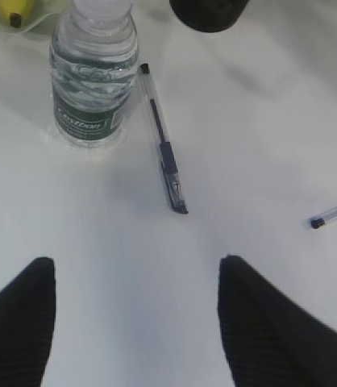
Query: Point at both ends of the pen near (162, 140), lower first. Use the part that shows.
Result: (181, 215) and (143, 63)
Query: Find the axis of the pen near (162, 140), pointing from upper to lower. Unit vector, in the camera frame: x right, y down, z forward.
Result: [0.22, 0.94, -0.26]
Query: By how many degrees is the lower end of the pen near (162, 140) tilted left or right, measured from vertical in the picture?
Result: 14° right
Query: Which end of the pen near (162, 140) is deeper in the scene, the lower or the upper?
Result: upper
